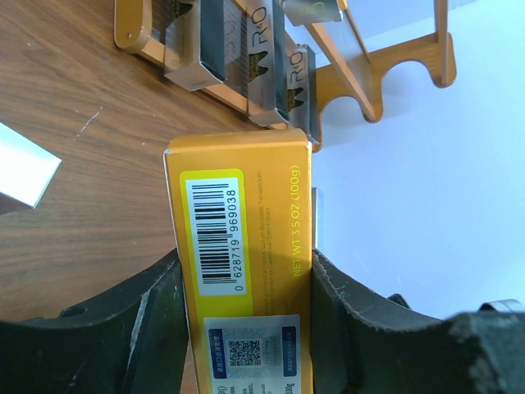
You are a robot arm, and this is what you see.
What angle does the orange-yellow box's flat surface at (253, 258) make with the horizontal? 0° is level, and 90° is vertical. 63 deg
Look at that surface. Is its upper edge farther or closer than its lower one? closer
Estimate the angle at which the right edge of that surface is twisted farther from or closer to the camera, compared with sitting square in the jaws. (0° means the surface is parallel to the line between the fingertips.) 0 deg
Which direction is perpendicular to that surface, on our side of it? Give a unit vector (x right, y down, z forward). [0.00, 0.27, -0.96]
